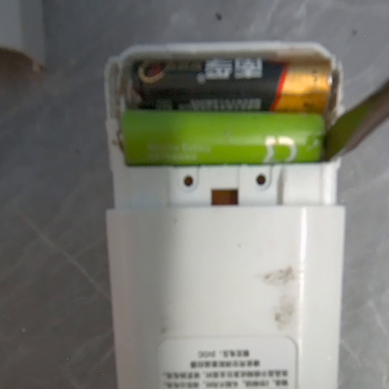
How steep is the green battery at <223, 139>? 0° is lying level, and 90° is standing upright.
8°

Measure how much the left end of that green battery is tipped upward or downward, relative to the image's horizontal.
1° up

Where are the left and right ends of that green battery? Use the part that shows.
<121, 138> and <323, 140>

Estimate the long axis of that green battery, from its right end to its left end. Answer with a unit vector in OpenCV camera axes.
[-1.00, 0.01, 0.09]

